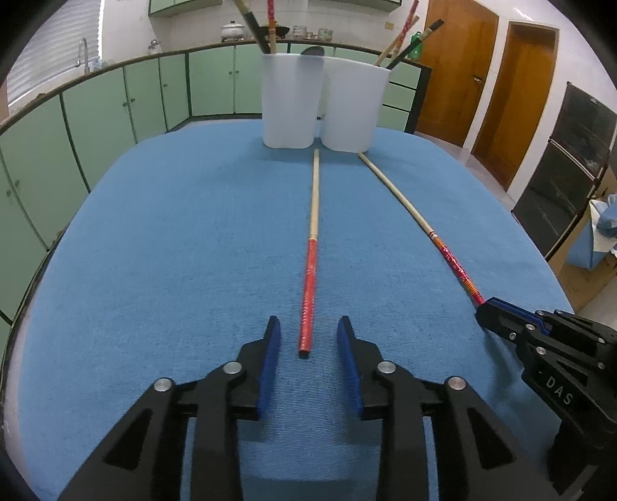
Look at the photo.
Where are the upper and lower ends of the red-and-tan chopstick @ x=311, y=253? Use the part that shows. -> x=318, y=149 and x=305, y=358
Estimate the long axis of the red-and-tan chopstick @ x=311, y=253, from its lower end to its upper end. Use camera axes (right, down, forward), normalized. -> [0.06, -0.75, 0.66]
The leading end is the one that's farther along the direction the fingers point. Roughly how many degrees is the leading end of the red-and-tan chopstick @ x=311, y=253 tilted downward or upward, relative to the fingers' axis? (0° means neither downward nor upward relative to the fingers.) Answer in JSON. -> {"direction": "up", "degrees": 36}
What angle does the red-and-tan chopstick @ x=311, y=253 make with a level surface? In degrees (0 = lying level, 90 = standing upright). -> 1°
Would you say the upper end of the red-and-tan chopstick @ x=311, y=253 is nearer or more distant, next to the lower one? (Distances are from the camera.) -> more distant
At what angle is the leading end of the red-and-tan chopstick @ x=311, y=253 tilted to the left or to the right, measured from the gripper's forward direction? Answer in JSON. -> {"direction": "right", "degrees": 4}
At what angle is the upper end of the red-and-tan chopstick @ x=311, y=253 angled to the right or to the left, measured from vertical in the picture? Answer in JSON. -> {"direction": "right", "degrees": 4}
